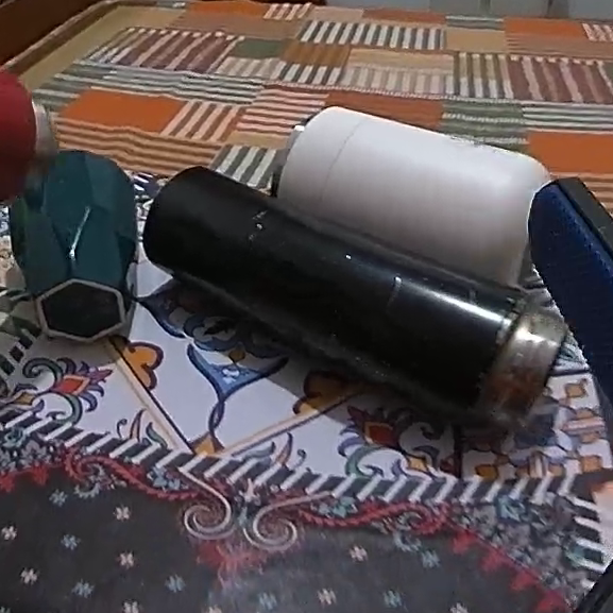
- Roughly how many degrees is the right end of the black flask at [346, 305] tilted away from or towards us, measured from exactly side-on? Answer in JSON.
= {"direction": "towards", "degrees": 25}
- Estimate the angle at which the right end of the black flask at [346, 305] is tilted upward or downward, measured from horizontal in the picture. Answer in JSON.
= {"direction": "down", "degrees": 25}
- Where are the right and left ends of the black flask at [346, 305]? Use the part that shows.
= [546, 387] and [151, 205]
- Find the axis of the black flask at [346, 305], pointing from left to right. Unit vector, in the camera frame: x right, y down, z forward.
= x=0.80, y=0.42, z=-0.42
